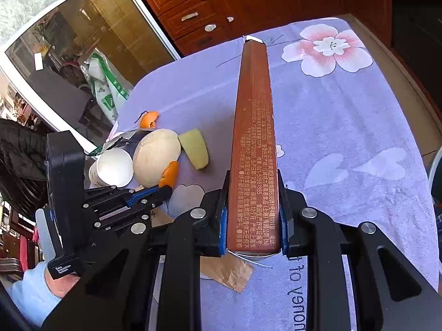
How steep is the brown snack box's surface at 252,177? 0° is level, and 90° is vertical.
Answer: 21°
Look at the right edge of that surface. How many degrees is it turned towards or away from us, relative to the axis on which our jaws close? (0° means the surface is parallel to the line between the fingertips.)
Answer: 0°
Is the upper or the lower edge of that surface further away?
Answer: the upper edge
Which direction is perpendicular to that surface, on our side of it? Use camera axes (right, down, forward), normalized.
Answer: (-0.13, -0.47, -0.88)
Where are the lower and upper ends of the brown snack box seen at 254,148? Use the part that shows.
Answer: 252,255 and 255,40
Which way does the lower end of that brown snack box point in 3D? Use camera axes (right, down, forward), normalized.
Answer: (-0.10, 0.89, -0.45)
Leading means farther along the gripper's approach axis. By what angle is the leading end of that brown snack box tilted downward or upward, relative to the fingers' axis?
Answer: 36° upward
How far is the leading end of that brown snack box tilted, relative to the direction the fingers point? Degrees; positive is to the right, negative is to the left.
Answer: 1
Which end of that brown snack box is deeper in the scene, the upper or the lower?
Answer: the upper end
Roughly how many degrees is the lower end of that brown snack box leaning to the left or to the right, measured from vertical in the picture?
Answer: 1° to the left
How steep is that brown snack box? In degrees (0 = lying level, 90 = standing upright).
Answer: 2°
